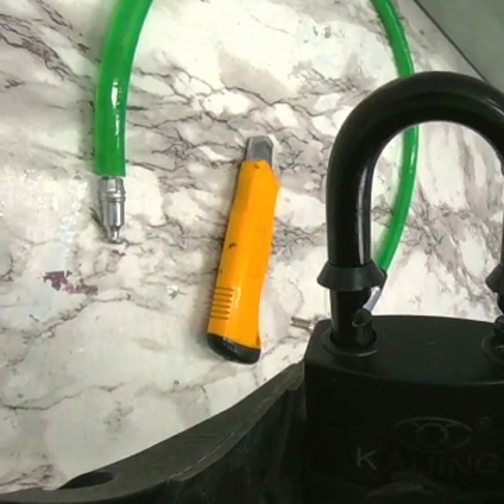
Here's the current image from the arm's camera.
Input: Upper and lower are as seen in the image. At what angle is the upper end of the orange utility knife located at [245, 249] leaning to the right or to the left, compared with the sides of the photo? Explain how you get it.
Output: Ends: upper [264, 137]; lower [227, 361]
Result: Right by 9°.
